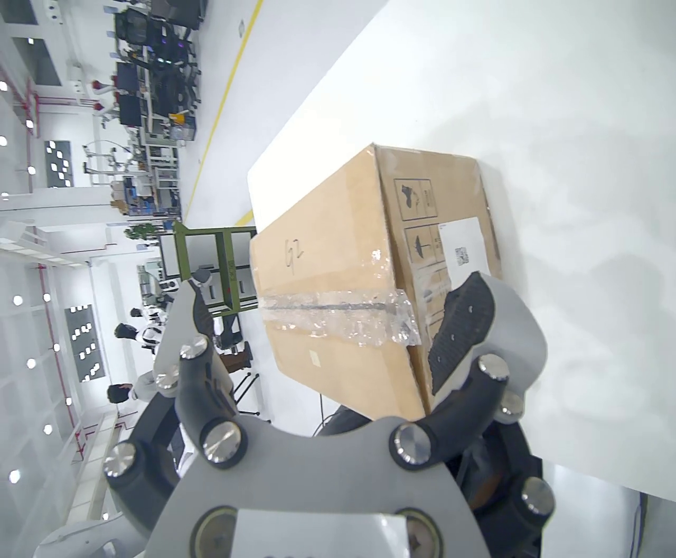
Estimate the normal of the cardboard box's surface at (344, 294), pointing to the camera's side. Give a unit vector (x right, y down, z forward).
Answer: [-0.77, 0.22, -0.59]
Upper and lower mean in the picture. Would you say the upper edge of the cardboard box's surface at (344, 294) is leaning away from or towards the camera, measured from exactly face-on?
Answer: Towards
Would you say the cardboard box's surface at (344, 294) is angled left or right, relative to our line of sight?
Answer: Left
